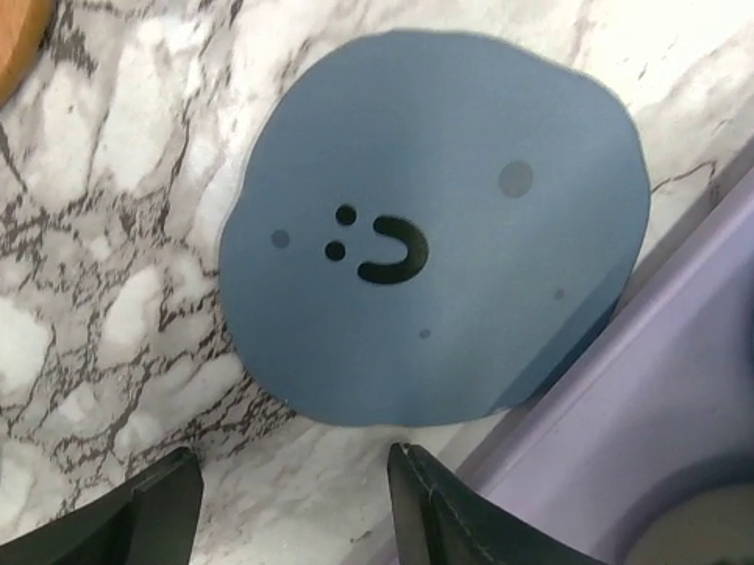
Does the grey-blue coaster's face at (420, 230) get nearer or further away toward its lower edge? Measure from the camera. Further away.
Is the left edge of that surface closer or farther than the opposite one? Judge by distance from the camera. Closer.
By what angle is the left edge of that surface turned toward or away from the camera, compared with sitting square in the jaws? 0°.
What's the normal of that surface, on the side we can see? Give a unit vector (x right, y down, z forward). x=0.09, y=0.30, z=-0.95
